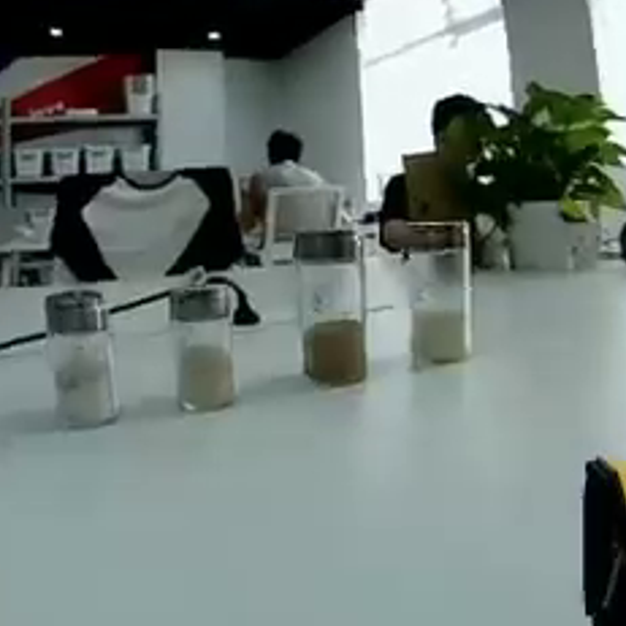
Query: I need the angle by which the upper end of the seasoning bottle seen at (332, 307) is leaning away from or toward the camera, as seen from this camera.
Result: 10° toward.
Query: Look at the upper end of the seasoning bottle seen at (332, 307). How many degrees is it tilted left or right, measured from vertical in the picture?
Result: 4° left.
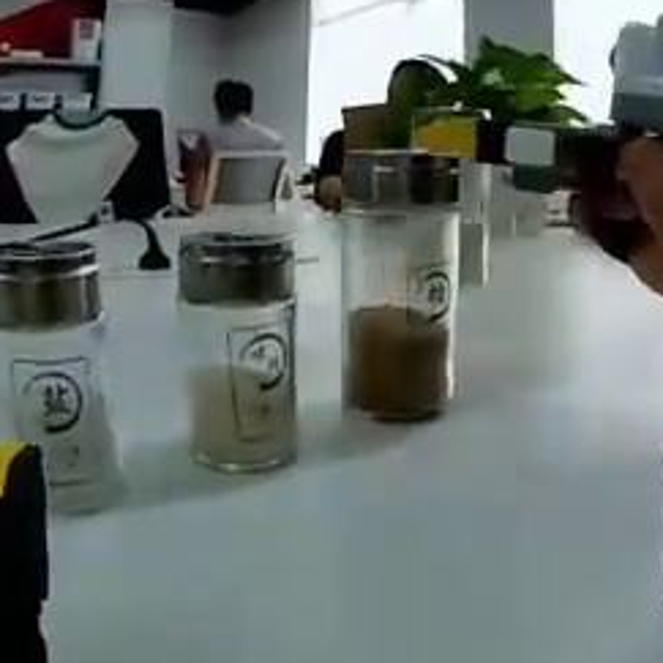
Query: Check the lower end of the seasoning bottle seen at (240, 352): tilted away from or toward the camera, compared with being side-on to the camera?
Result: Away.
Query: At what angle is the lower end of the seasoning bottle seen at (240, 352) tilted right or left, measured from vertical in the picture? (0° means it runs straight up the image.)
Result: 0°.
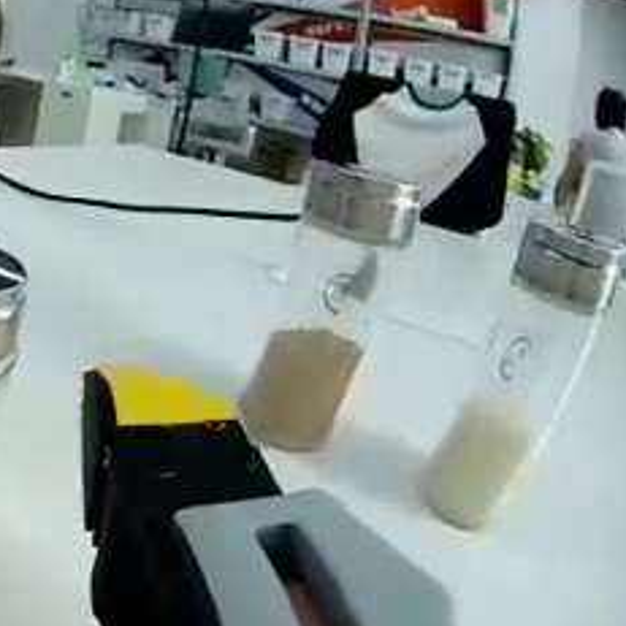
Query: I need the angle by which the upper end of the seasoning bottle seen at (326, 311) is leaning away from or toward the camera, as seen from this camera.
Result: 18° toward.
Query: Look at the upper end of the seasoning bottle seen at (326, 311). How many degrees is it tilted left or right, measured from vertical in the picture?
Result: 19° right.
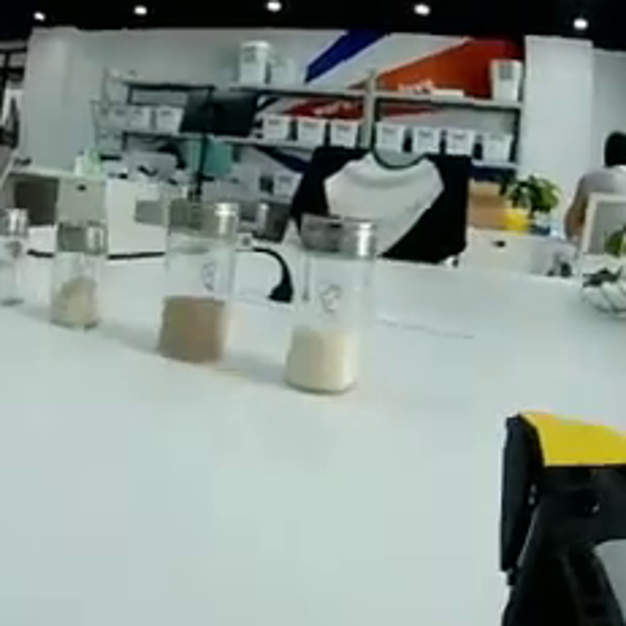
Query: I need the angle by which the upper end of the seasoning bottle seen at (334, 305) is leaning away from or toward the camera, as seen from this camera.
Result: 13° toward.
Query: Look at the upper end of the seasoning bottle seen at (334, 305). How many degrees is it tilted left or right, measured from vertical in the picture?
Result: 10° right.
